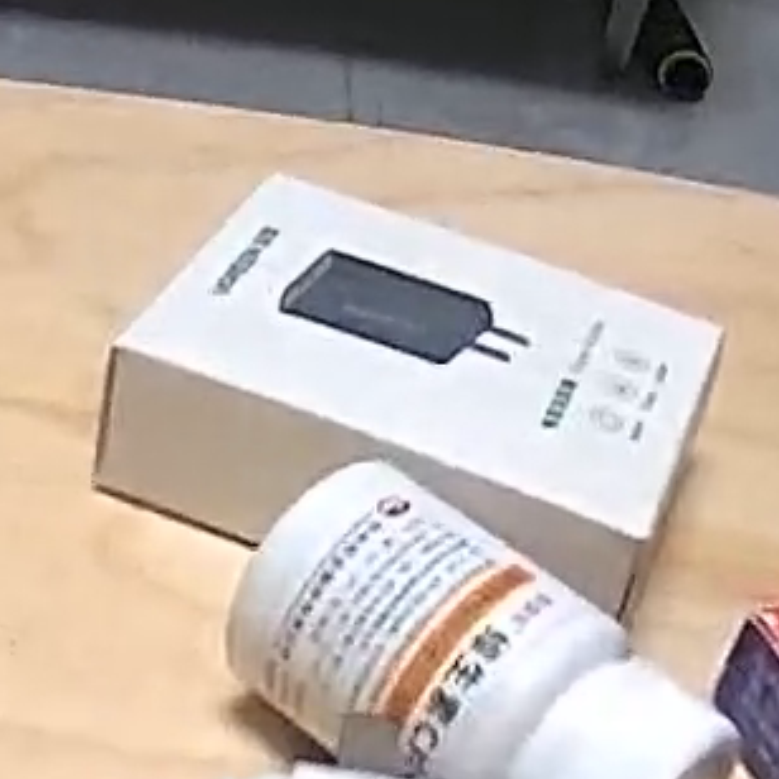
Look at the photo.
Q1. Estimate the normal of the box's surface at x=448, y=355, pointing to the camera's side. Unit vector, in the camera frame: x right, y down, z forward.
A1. [0.18, -0.80, -0.57]

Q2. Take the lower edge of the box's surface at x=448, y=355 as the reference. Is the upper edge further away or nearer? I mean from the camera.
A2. Further away

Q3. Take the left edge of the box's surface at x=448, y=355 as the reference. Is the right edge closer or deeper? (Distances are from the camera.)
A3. Deeper

